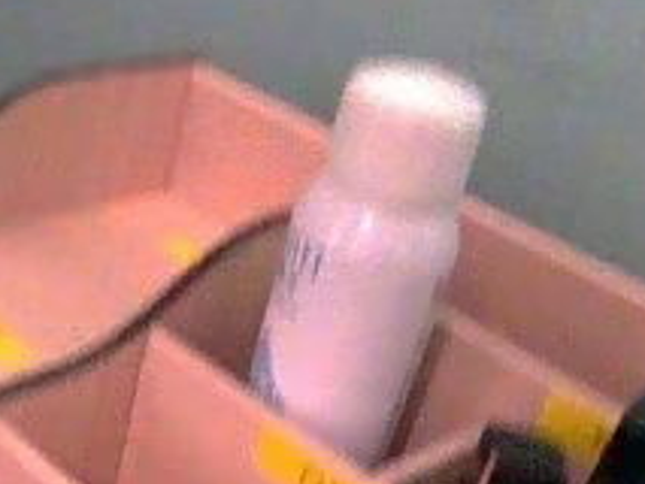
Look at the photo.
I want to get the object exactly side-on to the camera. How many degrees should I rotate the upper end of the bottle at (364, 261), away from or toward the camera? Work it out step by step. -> Ends: upper (429, 66); lower (301, 445)
Axis, lower to upper (right, down, forward): x=0.27, y=-0.90, z=-0.33
Result: Turn it 20 deg away from the camera.
